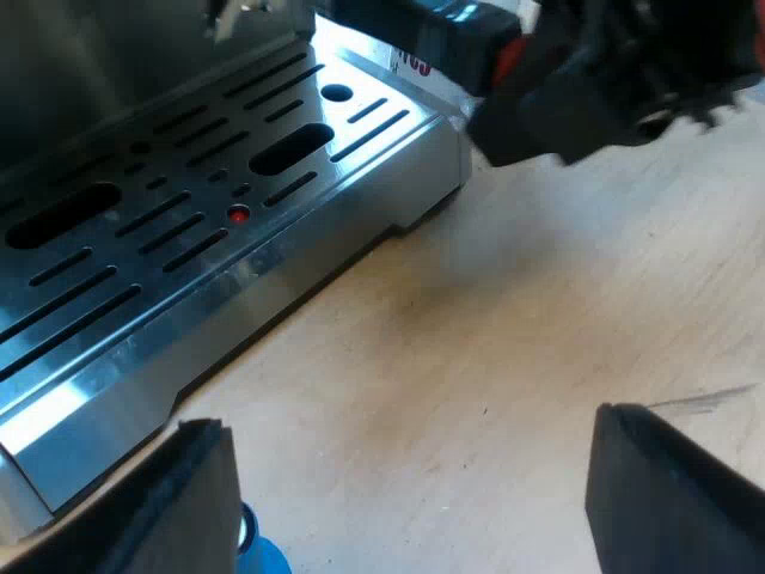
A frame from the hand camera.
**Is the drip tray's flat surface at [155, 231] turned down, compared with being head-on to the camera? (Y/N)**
N

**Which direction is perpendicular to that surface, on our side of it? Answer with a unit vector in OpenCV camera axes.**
(0.11, -0.67, -0.74)

